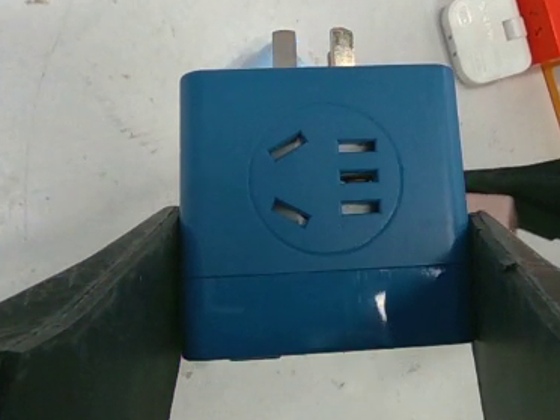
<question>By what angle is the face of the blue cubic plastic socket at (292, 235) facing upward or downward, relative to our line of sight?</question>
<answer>Up by 4°</answer>
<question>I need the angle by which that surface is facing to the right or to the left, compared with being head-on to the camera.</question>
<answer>0°</answer>
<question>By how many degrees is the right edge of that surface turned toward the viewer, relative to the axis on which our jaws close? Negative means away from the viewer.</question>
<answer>-5</answer>
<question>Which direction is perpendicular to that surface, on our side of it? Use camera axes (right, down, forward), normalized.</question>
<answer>x=-0.03, y=-0.10, z=-0.99</answer>
